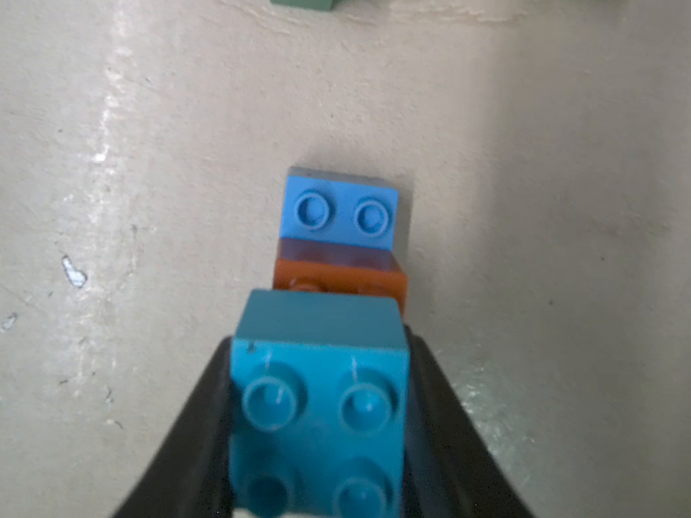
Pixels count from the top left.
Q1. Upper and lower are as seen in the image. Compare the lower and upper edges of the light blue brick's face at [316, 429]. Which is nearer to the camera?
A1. upper

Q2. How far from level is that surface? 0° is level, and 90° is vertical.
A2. 3 degrees

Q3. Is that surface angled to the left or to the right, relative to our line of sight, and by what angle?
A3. 2 degrees right

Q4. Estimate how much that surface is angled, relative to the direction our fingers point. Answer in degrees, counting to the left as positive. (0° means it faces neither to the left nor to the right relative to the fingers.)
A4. -2

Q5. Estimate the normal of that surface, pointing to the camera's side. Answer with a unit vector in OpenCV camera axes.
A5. (0.09, 0.24, -0.97)

